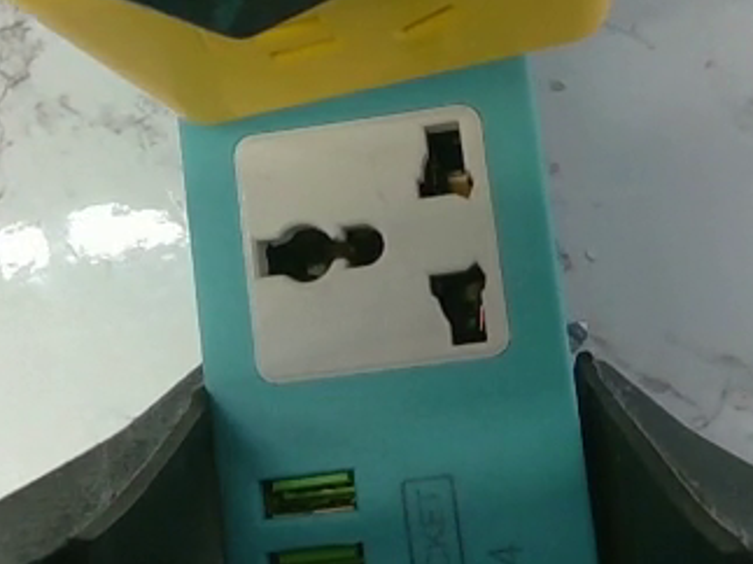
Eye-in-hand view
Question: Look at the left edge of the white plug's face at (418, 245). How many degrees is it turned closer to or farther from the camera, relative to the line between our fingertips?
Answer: Farther by 4 degrees

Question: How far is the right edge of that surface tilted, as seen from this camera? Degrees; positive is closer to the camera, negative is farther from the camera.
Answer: 5

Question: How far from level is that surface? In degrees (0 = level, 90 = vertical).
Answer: 2 degrees

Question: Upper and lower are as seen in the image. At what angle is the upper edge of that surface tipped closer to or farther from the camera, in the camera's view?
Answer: Farther by 4 degrees

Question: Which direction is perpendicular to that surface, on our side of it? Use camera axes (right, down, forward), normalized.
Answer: x=-0.12, y=-0.03, z=-0.99

